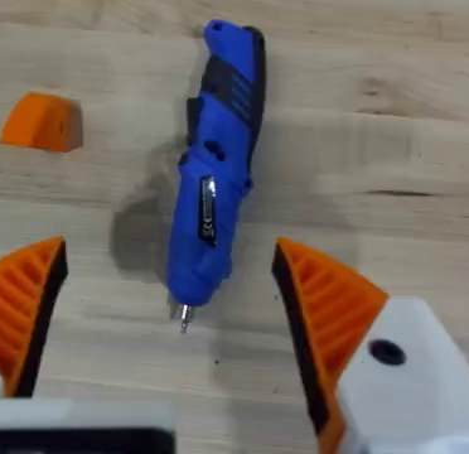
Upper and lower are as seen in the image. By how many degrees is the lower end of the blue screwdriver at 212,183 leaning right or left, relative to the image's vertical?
11° left
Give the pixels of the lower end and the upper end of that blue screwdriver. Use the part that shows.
182,332 and 244,23
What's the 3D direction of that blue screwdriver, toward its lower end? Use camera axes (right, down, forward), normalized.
(-0.20, 0.98, 0.05)
